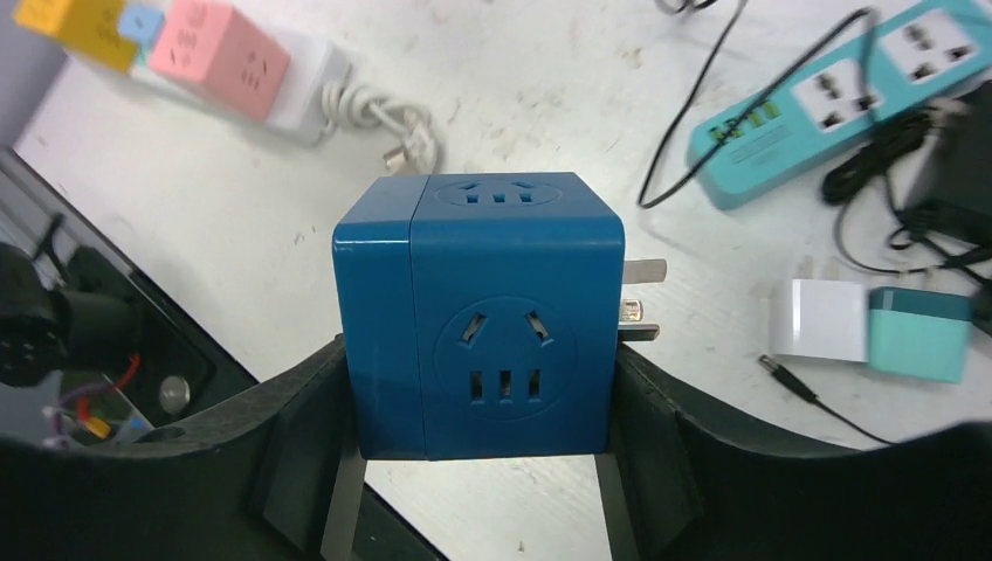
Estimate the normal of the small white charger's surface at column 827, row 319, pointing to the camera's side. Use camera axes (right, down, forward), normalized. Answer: (-0.29, -0.17, -0.94)
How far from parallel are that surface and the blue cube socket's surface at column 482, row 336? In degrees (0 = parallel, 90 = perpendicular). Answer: 36 deg
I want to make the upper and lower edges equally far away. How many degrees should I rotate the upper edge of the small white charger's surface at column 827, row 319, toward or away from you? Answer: turn it 6 deg toward me
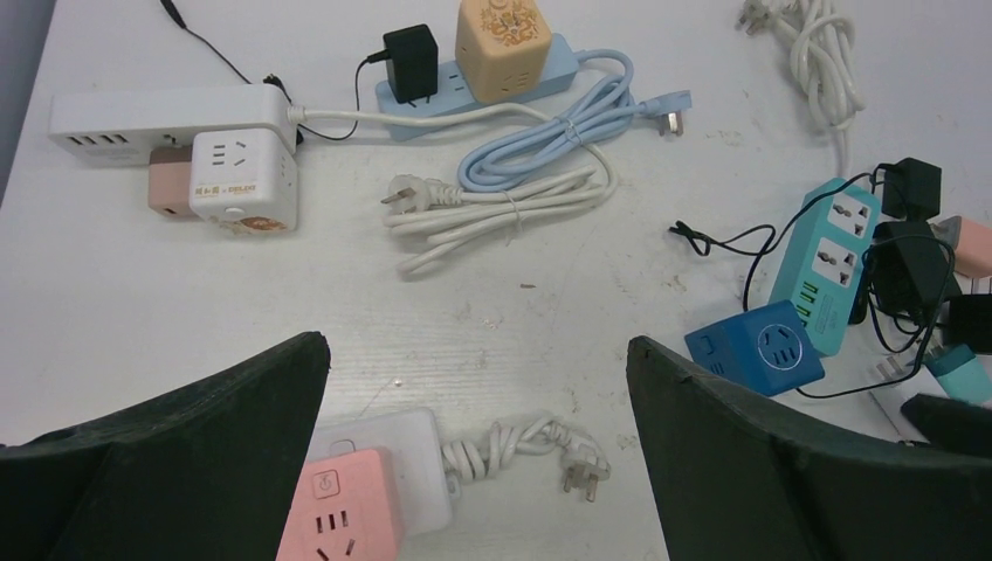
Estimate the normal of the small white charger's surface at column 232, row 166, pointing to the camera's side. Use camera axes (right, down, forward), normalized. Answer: (0.06, -0.28, -0.96)
